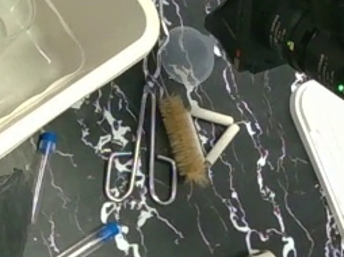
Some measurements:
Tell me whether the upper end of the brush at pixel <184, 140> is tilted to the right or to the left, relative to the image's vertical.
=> Left
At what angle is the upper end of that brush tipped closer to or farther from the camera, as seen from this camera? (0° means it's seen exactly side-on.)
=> Farther by 3°
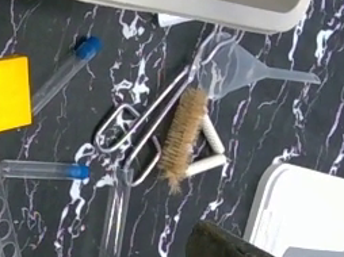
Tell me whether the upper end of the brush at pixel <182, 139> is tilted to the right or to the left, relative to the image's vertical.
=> Right
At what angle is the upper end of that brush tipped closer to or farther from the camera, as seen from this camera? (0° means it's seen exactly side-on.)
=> Farther by 9°
